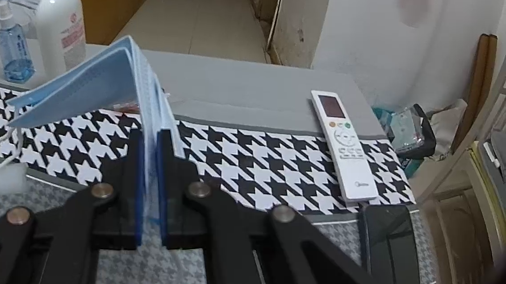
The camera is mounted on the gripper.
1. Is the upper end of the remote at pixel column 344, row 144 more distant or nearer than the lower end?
more distant
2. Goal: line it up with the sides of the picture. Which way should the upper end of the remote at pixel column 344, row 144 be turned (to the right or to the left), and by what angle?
turn it right by 20°
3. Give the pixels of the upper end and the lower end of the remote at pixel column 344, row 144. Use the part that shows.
column 320, row 86 and column 363, row 204
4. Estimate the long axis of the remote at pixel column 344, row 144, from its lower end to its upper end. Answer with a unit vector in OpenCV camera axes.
(-0.07, -0.73, 0.68)
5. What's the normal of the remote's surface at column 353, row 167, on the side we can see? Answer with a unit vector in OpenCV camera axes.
(0.24, -0.65, -0.72)
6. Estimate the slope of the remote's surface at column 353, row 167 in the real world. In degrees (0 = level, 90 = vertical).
1°
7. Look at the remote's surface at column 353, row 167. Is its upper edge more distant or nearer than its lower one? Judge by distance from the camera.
more distant
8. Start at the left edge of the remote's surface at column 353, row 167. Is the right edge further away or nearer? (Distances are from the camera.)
further away
